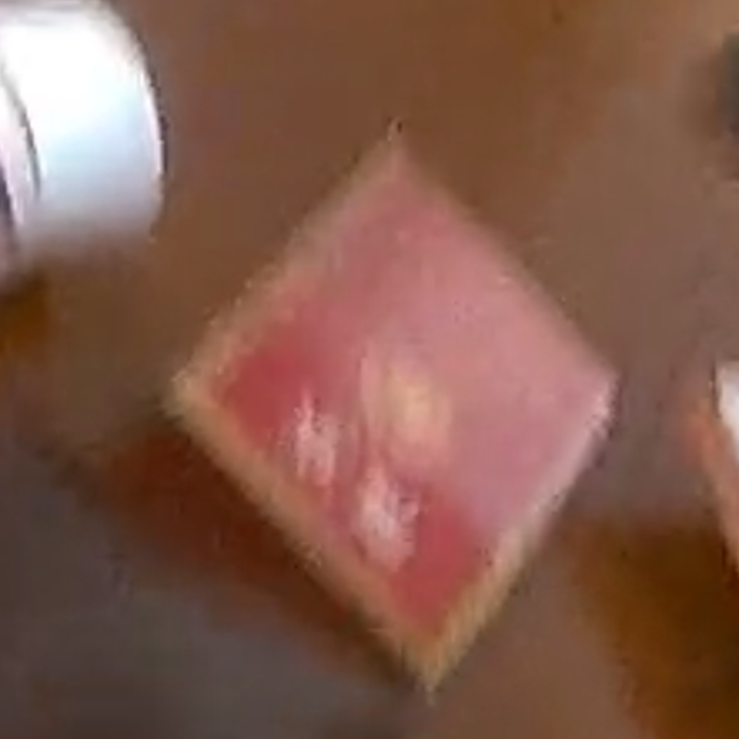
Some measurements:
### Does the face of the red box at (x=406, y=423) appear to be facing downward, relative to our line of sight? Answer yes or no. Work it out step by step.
Normal (right, down, forward): (0.53, -0.56, -0.63)
Result: No

